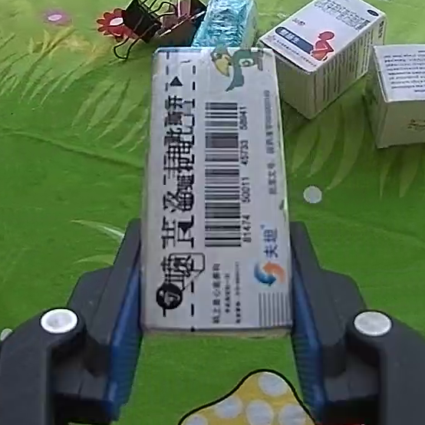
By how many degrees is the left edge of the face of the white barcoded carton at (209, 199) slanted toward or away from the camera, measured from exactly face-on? Away by 4 deg.
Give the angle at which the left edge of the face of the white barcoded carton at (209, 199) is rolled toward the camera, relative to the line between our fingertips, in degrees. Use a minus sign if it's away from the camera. -3
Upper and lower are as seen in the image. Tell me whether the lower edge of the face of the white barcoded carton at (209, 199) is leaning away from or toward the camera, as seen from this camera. Toward.
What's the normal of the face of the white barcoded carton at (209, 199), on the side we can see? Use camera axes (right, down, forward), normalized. (-0.06, -0.25, -0.97)
